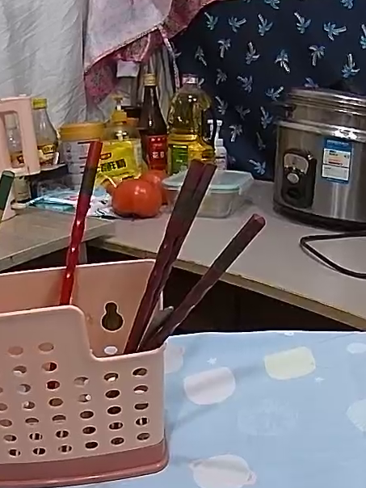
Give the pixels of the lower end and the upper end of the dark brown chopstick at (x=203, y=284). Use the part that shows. (x=145, y=354) and (x=262, y=217)
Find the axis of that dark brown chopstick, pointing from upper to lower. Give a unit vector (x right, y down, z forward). x=-0.50, y=0.68, z=0.53
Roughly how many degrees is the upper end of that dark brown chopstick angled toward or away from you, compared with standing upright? toward me by 20°
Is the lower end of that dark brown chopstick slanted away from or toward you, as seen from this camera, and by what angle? away from me by 35°
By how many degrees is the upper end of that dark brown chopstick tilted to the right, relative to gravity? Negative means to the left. 35
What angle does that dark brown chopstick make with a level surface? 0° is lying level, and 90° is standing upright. 52°
